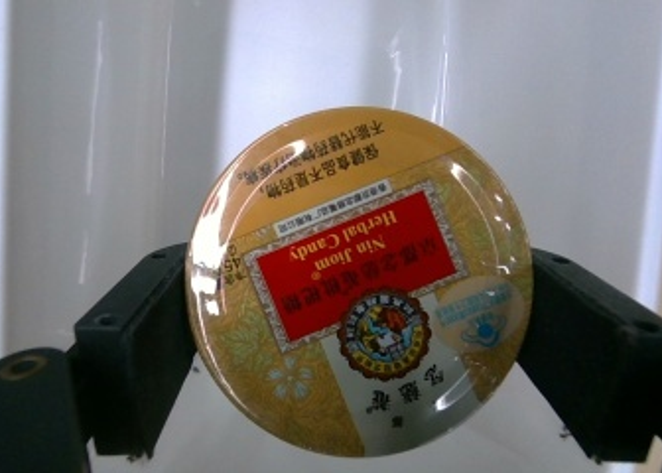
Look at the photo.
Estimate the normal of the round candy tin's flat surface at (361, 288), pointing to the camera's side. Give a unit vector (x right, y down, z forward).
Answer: [0.10, 0.00, -0.99]
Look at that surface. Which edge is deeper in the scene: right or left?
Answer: the right edge
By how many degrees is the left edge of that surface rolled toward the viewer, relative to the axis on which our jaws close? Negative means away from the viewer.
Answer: 2
